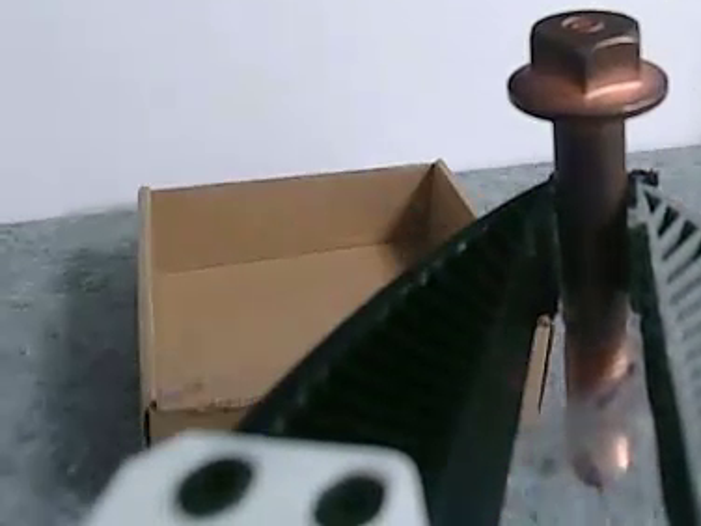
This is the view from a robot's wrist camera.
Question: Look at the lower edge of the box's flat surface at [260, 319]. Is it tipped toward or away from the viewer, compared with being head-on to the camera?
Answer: Toward

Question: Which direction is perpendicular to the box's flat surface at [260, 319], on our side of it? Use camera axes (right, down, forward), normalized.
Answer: (0.02, -0.82, -0.57)

